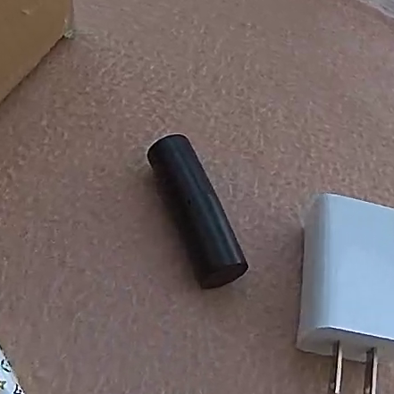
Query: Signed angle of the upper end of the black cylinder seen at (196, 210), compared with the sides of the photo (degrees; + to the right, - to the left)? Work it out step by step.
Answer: Ends: upper (165, 136); lower (225, 284)
Result: -22
